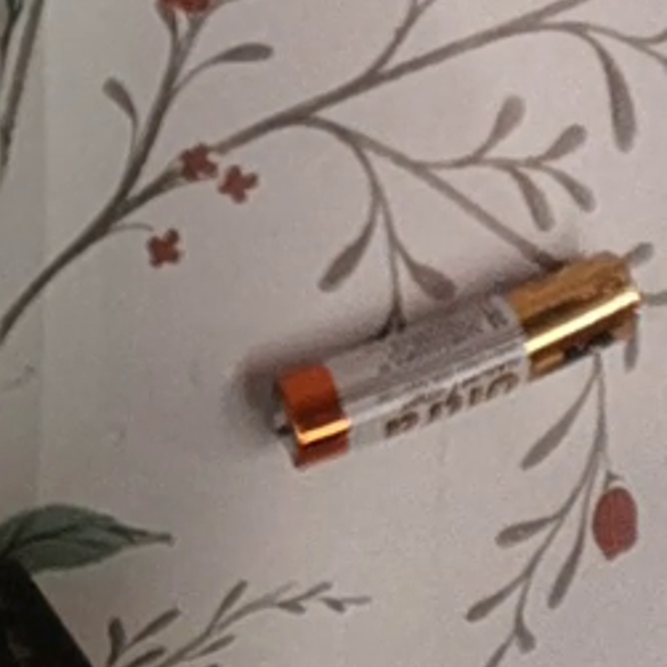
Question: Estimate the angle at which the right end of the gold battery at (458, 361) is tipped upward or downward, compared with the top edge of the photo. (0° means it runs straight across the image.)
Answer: Up by 22 degrees

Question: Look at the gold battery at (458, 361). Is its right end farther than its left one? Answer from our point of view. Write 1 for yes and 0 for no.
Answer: 1

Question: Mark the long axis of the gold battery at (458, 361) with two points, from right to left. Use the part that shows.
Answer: (635, 281) and (278, 429)

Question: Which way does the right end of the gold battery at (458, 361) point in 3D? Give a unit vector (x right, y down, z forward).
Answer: x=0.93, y=-0.31, z=0.22

